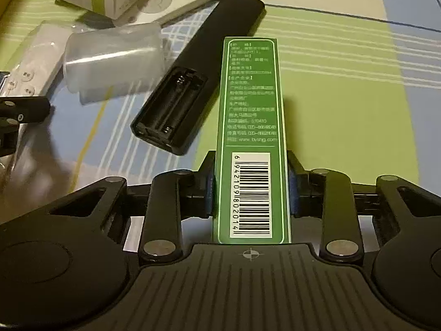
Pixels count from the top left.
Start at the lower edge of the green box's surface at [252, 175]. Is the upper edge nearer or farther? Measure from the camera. Farther.
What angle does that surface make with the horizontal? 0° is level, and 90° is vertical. 5°.
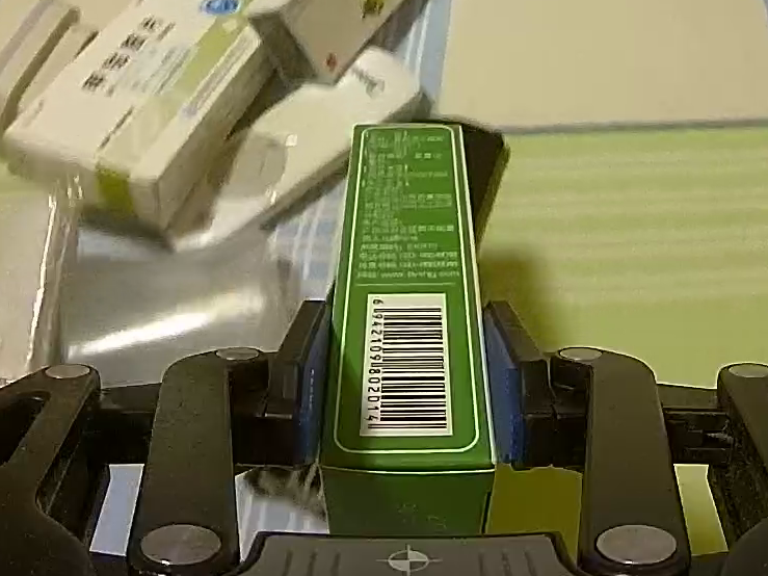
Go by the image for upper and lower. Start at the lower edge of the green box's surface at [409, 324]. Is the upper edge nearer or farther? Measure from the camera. Farther.
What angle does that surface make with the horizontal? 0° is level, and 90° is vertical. 16°.
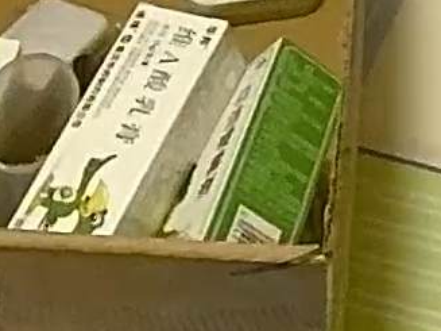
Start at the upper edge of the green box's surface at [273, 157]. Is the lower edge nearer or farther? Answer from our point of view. Nearer.
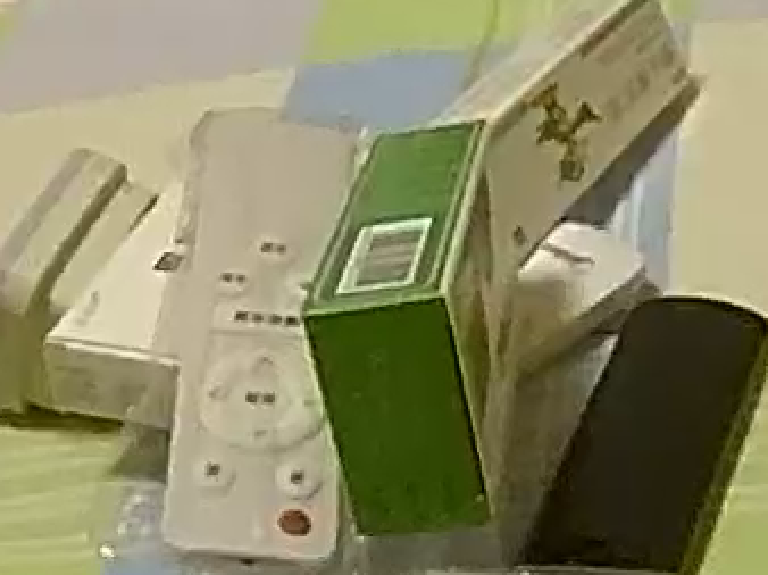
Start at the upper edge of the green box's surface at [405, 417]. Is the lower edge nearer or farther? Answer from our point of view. Farther.
